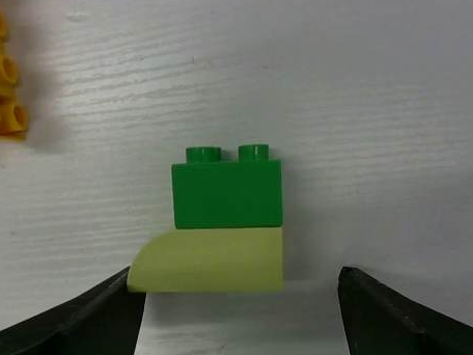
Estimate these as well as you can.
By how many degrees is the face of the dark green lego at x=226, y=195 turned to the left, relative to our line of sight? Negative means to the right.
6
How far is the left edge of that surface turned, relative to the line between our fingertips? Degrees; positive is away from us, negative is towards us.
3
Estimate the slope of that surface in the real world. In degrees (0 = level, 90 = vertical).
1°
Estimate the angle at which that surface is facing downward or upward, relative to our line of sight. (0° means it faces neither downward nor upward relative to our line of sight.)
5° downward
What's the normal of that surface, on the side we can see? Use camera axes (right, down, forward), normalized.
x=-0.08, y=0.04, z=-1.00
